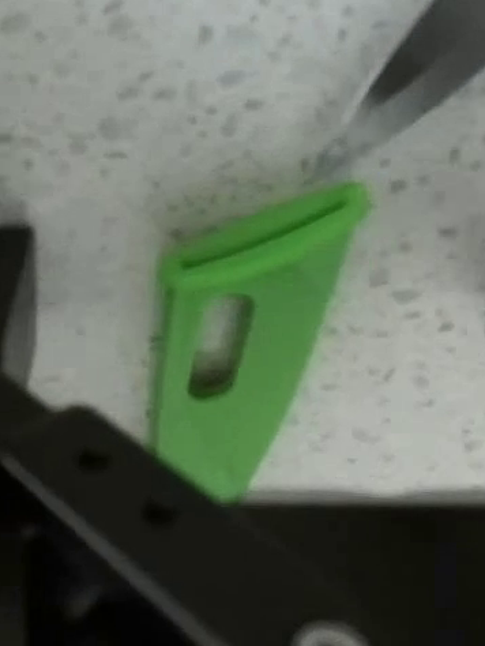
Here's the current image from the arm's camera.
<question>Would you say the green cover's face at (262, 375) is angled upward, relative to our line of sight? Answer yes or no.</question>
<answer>No.</answer>
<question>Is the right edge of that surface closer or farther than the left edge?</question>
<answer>Farther.</answer>
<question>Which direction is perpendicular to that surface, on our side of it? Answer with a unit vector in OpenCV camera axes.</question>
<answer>[0.27, 0.69, -0.67]</answer>
